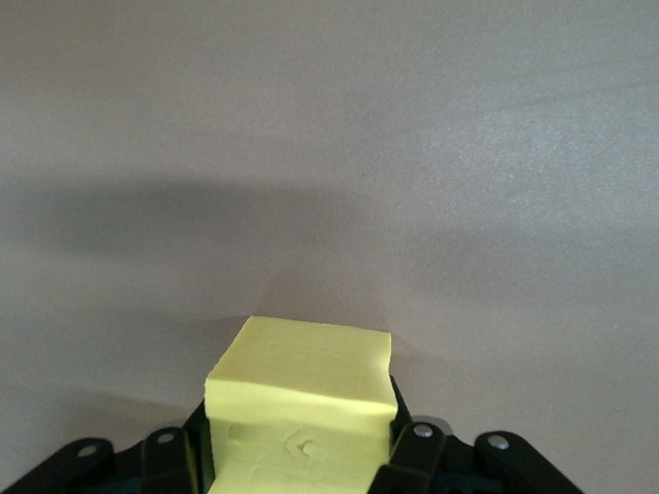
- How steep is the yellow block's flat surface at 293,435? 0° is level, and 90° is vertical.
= 3°
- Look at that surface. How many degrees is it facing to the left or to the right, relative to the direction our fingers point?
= to the left by 3°
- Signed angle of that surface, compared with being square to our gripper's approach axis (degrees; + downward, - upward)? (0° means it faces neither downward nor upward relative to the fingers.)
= 1
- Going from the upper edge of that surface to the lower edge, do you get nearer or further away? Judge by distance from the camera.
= further away
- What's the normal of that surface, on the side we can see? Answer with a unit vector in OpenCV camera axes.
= [-0.04, 0.12, -0.99]
